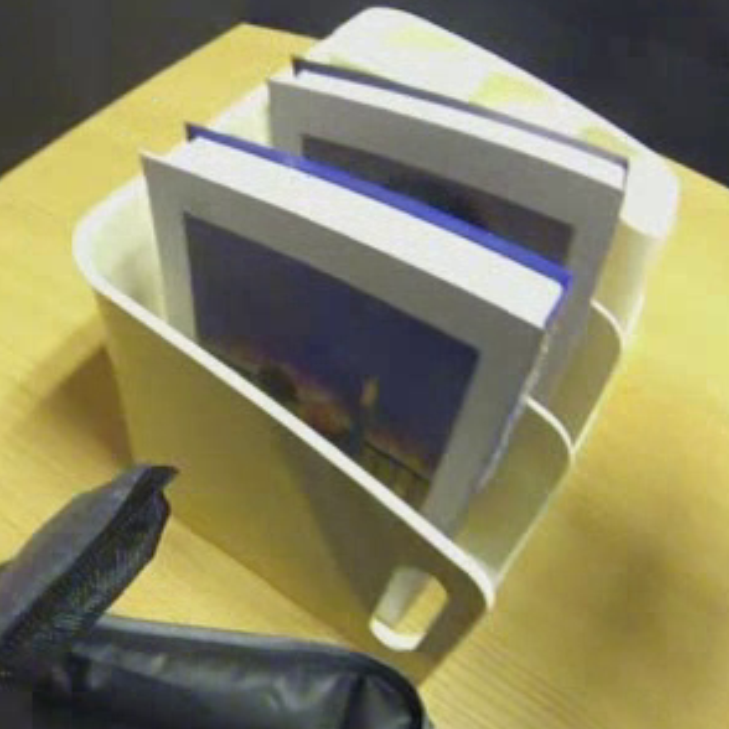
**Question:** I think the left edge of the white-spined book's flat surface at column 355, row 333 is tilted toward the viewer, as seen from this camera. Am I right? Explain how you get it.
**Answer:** Normal (right, down, forward): x=-0.54, y=0.57, z=-0.62
Result: No

